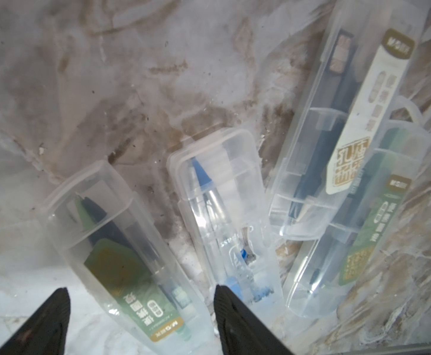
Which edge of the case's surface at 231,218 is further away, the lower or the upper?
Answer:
lower
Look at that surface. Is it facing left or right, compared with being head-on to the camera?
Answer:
right
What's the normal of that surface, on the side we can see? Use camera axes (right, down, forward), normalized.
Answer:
x=0.49, y=0.27, z=-0.83
